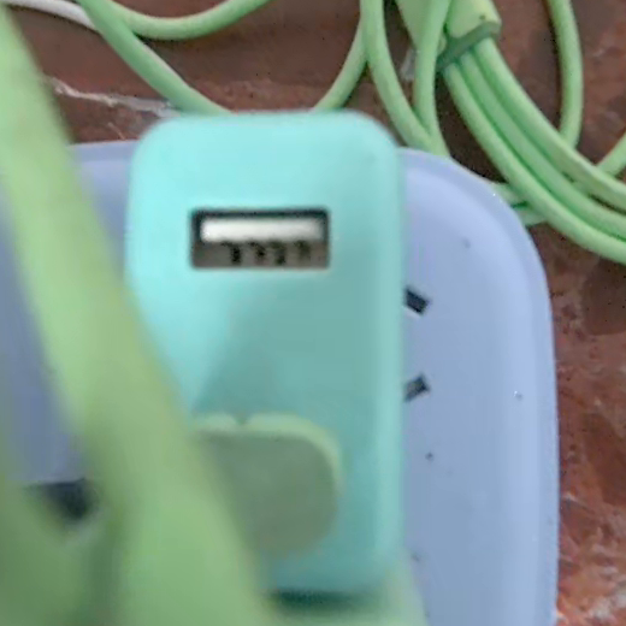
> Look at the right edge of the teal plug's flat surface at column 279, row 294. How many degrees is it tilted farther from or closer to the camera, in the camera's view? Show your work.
Normal (right, down, forward): [-0.03, -0.07, -1.00]
Result: 4 deg closer to the camera
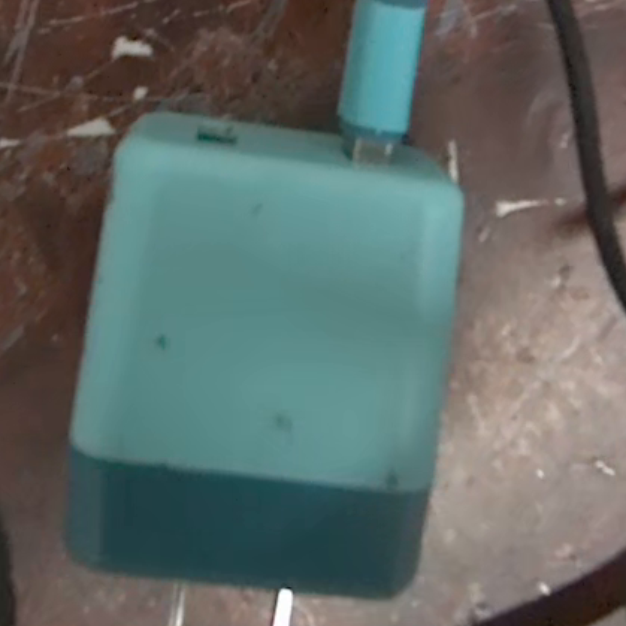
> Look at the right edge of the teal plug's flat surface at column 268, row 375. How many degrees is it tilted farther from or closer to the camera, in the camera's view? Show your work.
Normal (right, down, forward): [0.07, 0.29, -0.96]
Result: 1 deg farther from the camera
